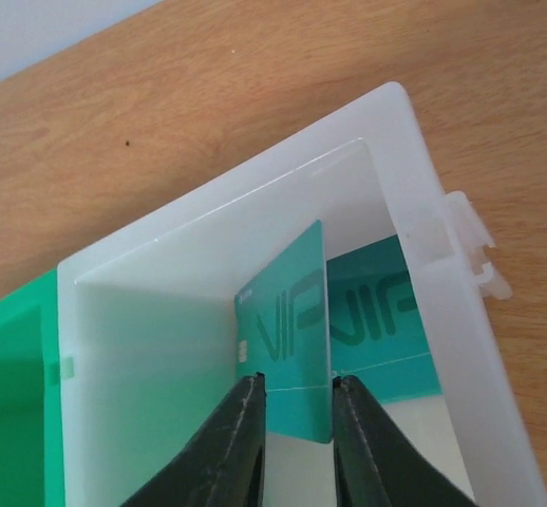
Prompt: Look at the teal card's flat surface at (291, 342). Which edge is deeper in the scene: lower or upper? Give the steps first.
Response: Normal (right, down, forward): x=-0.93, y=-0.16, z=-0.32
Result: The upper edge

